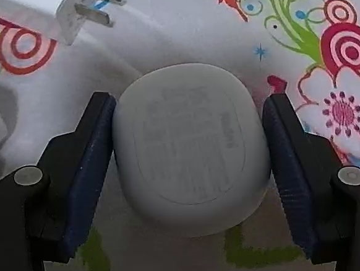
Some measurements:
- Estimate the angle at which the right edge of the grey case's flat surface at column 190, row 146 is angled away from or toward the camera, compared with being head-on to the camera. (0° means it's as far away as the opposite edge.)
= 2° toward the camera.
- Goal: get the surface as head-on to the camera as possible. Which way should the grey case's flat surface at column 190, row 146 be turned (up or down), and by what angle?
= Turn it 16° down.
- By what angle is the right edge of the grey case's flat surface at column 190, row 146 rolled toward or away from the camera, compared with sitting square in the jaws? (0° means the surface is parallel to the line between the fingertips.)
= 3° toward the camera.
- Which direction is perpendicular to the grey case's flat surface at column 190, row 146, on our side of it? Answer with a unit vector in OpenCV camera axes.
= (-0.06, -0.31, -0.95)
